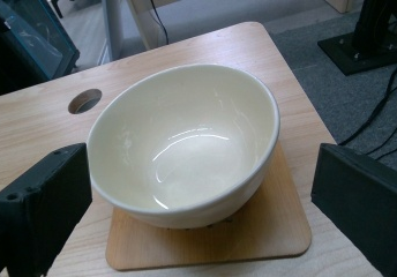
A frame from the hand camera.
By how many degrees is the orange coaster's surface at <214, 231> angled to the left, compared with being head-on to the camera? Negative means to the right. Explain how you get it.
Normal (right, down, forward): (-0.22, -0.63, -0.75)
Result: 10
